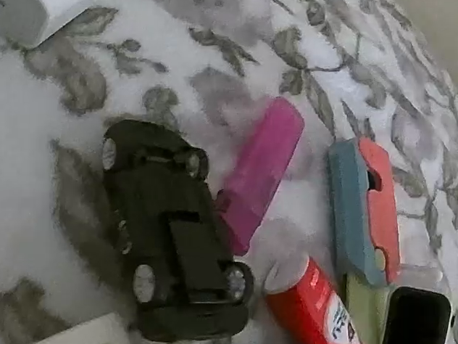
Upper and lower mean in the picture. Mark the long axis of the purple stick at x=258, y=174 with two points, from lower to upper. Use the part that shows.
x=225, y=247 and x=287, y=100
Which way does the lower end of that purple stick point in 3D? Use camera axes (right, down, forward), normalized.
[-0.36, 0.68, -0.64]
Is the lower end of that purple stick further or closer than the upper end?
Closer.
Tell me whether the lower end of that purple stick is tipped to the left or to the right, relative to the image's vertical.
To the left.
